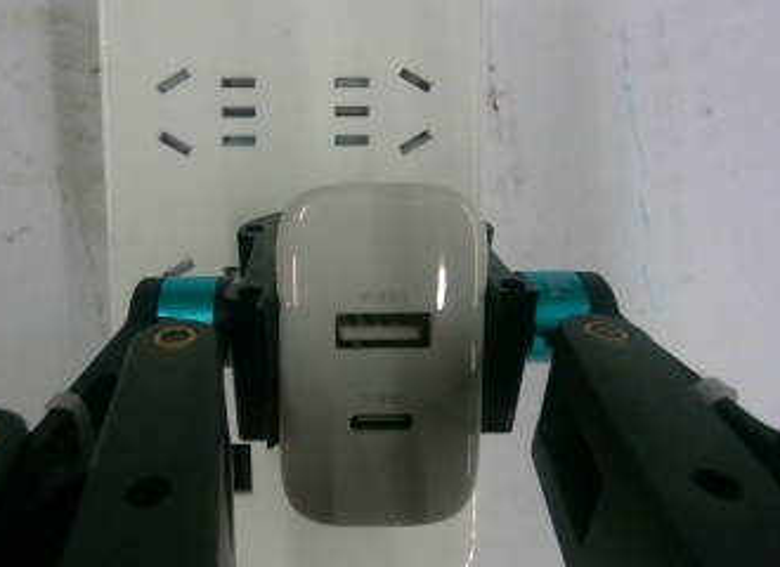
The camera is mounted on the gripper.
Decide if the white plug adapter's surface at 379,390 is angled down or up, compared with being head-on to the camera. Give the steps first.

Normal (right, down, forward): [0.12, 0.14, -0.98]
Result: Down.

